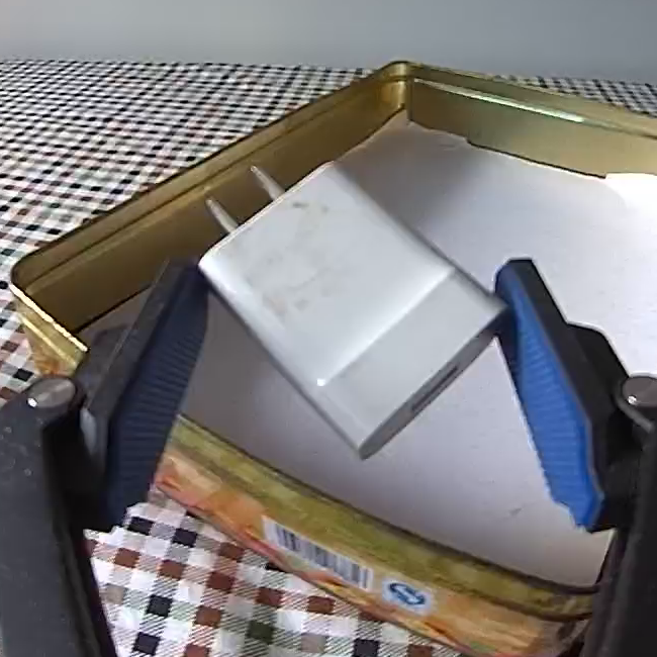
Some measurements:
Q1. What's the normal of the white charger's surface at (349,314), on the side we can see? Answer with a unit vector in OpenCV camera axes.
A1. x=-0.15, y=-0.35, z=-0.93

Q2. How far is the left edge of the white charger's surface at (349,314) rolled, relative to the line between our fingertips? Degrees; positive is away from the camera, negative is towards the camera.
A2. 8

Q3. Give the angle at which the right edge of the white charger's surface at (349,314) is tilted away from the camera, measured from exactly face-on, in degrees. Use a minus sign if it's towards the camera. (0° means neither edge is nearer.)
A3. -8

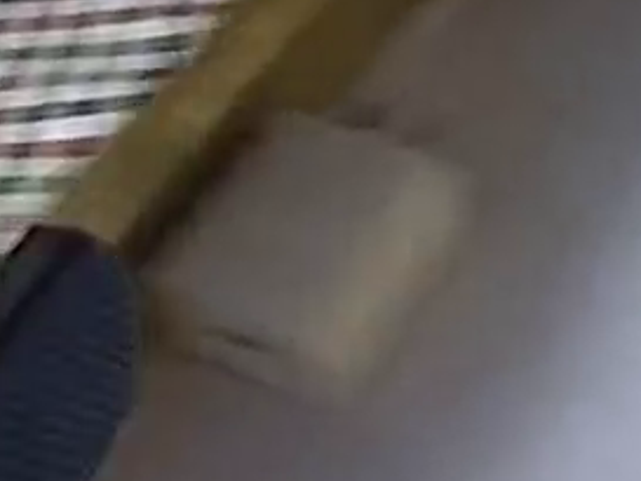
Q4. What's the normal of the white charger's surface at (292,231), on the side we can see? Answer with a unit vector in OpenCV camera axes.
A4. x=-0.18, y=-0.62, z=-0.77

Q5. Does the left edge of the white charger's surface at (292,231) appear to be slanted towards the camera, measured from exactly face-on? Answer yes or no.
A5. no

